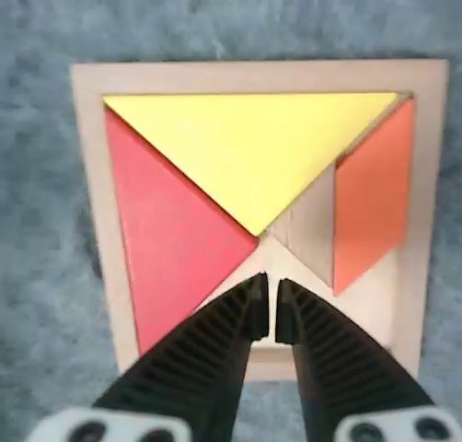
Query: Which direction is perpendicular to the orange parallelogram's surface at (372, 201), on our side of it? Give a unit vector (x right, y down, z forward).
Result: x=-0.15, y=0.28, z=-0.95
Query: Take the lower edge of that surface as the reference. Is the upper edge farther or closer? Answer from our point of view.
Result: Closer
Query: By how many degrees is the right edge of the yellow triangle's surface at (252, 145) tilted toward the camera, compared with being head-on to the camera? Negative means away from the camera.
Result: 7
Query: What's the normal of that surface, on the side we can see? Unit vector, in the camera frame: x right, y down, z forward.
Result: x=-0.17, y=0.24, z=-0.96
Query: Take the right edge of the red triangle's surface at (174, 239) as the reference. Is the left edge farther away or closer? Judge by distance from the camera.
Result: Farther away
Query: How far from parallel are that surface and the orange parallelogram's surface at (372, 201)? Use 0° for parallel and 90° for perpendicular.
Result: 2 degrees
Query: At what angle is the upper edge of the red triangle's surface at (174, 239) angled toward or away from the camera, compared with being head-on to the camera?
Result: Toward the camera by 20 degrees
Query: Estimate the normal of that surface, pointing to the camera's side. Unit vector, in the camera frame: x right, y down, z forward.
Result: x=-0.19, y=0.28, z=-0.94
